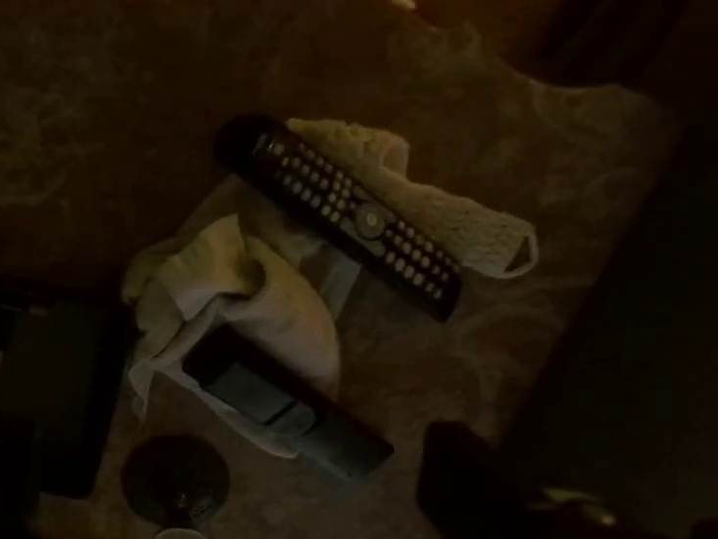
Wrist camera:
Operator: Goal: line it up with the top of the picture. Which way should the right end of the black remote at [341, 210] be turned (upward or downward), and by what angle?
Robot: Turn it 37° up
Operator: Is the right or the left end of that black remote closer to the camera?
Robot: Left
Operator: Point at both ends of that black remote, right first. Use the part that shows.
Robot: [462, 302] and [226, 123]
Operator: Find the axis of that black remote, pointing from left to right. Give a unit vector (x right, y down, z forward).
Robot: (0.70, 0.56, 0.45)
